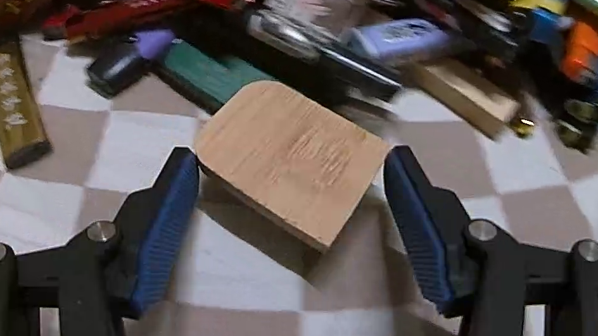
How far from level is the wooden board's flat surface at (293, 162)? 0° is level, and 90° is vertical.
3°
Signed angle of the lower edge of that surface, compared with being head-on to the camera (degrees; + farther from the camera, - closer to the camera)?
-23
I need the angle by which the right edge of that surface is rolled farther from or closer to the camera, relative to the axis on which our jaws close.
1° closer
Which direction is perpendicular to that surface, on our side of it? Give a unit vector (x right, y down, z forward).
[0.02, -0.38, -0.92]
